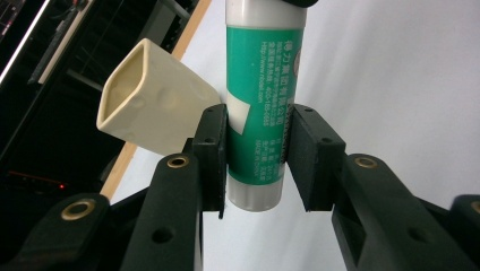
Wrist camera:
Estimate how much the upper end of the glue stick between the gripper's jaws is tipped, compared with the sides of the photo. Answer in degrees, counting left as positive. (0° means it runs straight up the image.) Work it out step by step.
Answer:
Ends: upper (266, 0); lower (251, 210)
Result: -4
